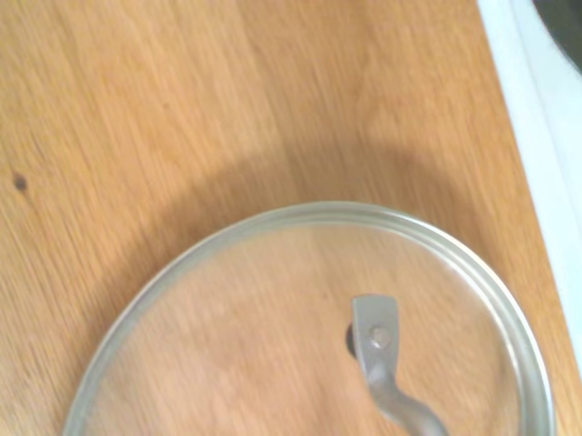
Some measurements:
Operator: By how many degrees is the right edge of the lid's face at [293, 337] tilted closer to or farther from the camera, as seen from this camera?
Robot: Farther from the camera by 22°
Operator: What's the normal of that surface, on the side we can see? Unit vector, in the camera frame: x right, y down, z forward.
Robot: [0.36, -0.04, -0.93]
